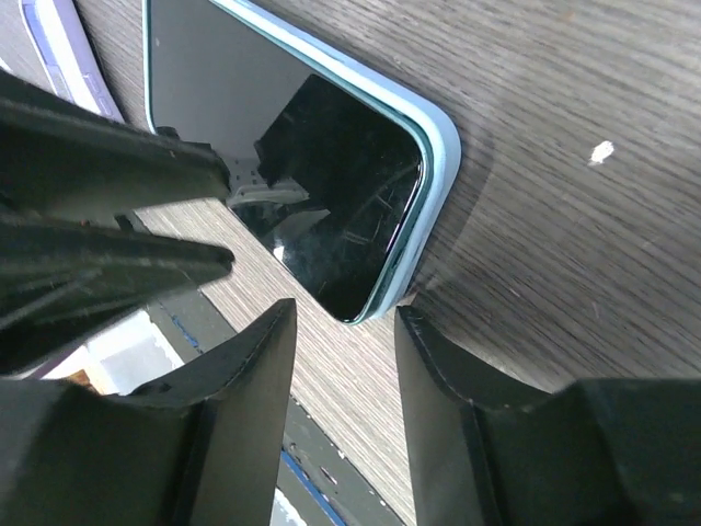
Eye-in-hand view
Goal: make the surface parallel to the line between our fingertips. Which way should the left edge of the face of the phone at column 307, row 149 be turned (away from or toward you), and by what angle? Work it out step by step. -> Normal (right, down, forward): (-0.68, 0.32, -0.66)
Line between the fingertips: (1.00, 0.01, 0.00)
Result: Turn it toward me by 43°
